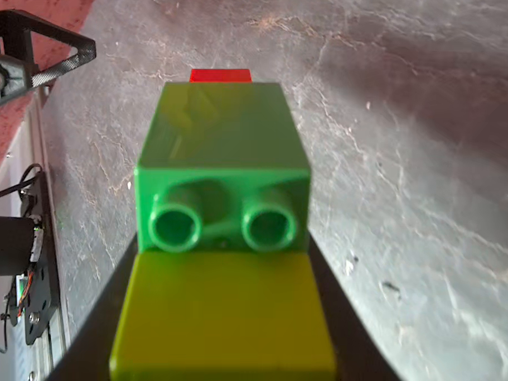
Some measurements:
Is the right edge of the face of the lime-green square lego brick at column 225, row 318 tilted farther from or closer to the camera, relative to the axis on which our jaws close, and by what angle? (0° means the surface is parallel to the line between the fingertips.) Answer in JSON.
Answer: {"direction": "none", "degrees": 0}
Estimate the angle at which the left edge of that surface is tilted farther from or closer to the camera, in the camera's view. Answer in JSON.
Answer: {"direction": "closer", "degrees": 2}
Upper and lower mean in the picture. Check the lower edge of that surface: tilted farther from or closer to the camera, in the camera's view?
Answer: closer
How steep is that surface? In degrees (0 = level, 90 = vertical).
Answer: 62°
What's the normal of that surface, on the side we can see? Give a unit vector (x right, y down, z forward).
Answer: x=0.06, y=-0.79, z=-0.62
